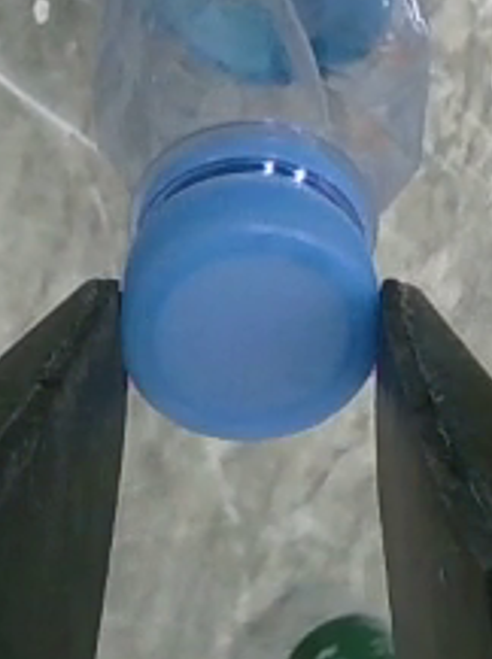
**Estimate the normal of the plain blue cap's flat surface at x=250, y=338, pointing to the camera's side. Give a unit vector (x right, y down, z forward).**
x=0.10, y=0.56, z=-0.82

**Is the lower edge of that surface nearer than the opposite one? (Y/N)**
N

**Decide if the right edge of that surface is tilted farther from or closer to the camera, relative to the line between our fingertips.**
farther

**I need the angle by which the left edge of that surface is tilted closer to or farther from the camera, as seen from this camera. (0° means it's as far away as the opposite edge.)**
7° closer

